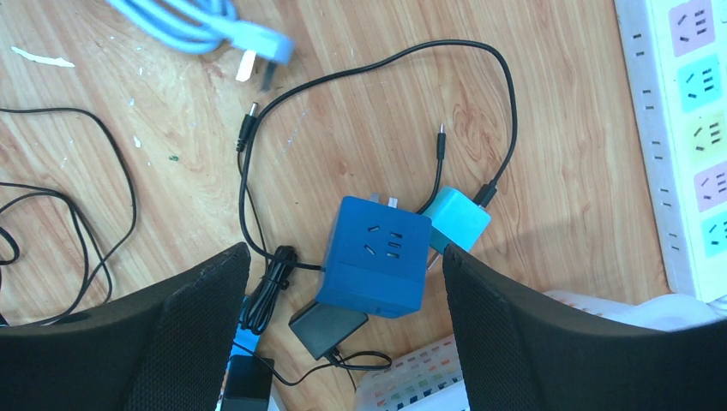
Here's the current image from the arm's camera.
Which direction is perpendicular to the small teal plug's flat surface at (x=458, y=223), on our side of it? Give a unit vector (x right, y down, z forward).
[0.18, 0.16, -0.97]
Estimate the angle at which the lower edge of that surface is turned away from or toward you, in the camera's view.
13° away
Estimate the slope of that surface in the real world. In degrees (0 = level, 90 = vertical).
3°
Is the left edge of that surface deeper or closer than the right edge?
Closer
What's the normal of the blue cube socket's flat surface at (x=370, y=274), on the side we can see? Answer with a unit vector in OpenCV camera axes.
[0.22, -0.36, -0.90]
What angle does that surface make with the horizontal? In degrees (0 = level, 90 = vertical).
34°
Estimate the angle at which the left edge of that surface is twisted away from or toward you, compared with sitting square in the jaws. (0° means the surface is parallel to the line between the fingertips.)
13° toward
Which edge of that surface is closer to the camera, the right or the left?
Left
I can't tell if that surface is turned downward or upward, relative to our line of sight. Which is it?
Up
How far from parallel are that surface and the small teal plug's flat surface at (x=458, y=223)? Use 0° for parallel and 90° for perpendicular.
31°
